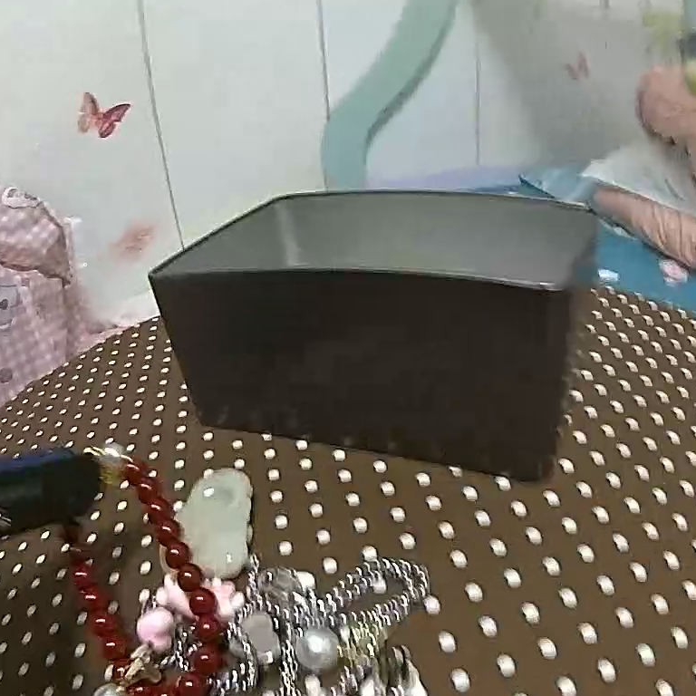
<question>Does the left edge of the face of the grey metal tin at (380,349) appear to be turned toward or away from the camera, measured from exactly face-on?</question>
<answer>Away from the camera.</answer>
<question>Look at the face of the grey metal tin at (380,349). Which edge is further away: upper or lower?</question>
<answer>The lower edge.</answer>
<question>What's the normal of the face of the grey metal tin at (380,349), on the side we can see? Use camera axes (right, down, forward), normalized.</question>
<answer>x=-0.43, y=0.50, z=-0.76</answer>
